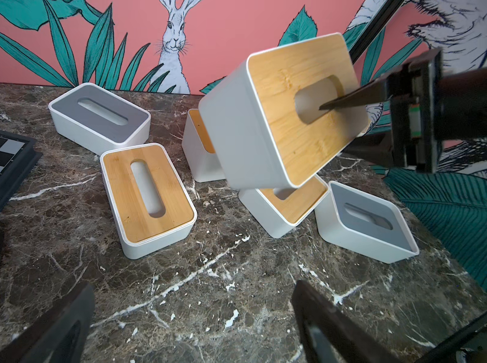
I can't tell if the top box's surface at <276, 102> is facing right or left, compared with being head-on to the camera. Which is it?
Right.

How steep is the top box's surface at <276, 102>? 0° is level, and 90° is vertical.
32 deg.

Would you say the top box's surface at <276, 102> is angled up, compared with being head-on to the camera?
Yes.

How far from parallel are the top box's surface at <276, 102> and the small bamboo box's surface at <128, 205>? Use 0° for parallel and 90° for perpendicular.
32 deg.

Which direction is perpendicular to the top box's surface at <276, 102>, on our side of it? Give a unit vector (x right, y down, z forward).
(0.63, -0.09, -0.77)

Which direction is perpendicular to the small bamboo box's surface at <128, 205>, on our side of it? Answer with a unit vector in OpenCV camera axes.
(0.41, -0.59, -0.70)

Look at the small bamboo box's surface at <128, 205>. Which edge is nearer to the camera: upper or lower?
The lower edge.

